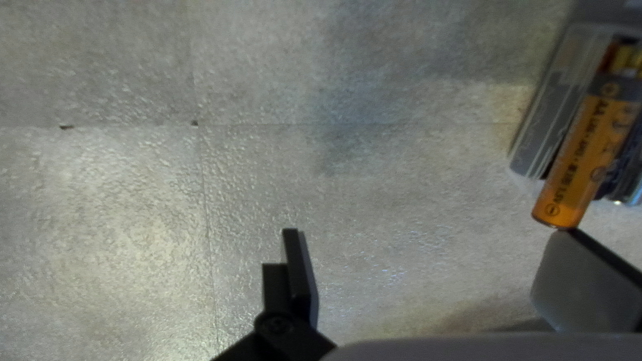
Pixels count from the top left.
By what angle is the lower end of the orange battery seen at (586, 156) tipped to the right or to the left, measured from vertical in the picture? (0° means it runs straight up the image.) To the left by 27 degrees
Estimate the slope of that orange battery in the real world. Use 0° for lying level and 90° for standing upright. 14 degrees
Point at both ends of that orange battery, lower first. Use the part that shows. (551, 226) and (625, 76)
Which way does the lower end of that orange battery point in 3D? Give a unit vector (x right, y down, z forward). x=-0.28, y=0.95, z=0.16
